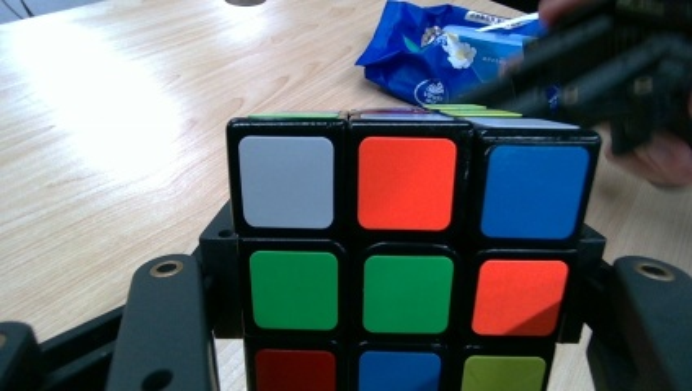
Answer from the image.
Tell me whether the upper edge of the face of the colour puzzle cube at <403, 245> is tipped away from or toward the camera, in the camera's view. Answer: toward the camera
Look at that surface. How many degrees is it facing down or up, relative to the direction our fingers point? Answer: up by 4°
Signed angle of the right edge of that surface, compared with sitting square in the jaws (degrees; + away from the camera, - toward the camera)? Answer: -5
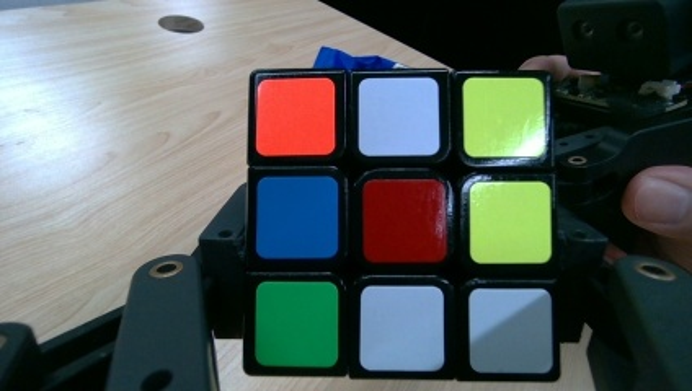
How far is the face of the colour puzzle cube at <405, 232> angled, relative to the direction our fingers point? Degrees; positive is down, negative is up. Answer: -21
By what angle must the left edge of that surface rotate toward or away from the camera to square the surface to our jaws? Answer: turn it toward the camera by 3°
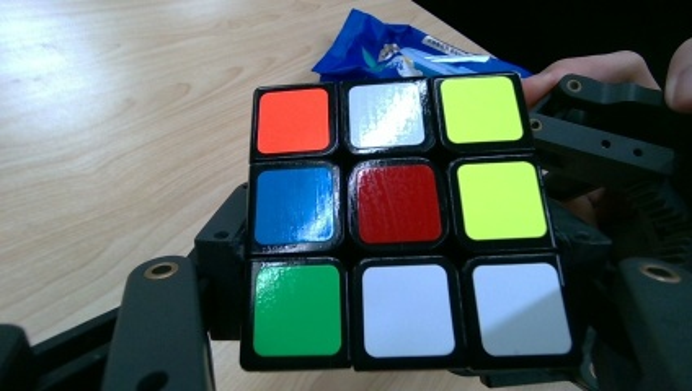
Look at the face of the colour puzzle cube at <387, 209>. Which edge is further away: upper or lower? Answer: the upper edge
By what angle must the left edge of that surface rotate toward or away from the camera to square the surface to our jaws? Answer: turn it toward the camera by 5°
